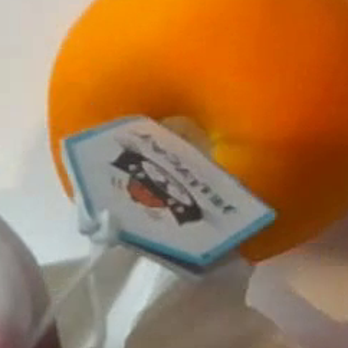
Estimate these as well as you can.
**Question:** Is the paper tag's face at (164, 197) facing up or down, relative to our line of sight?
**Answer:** up

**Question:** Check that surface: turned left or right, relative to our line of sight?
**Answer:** right

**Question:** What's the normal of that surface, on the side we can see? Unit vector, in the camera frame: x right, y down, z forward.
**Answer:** (0.41, -0.80, -0.45)

